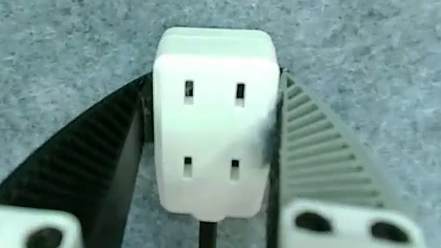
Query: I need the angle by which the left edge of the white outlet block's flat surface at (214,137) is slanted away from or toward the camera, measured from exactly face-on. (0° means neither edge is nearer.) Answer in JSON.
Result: {"direction": "toward", "degrees": 2}
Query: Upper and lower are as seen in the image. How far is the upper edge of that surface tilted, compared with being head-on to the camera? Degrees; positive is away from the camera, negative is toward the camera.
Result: -36
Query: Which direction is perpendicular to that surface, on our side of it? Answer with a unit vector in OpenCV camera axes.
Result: x=0.04, y=0.56, z=-0.83
